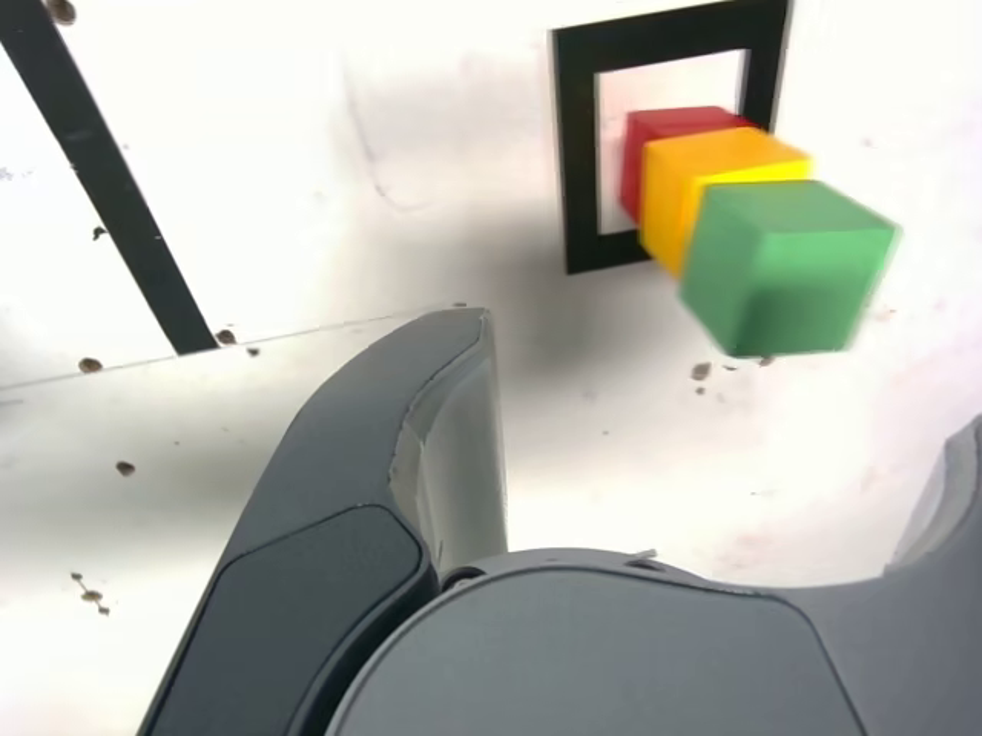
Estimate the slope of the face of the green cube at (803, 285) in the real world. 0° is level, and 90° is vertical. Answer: 2 degrees
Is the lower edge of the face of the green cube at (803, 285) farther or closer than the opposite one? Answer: farther
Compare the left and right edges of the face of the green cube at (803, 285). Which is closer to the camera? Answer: left
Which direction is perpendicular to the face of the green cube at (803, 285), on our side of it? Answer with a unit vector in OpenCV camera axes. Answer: [0.11, 0.58, -0.81]
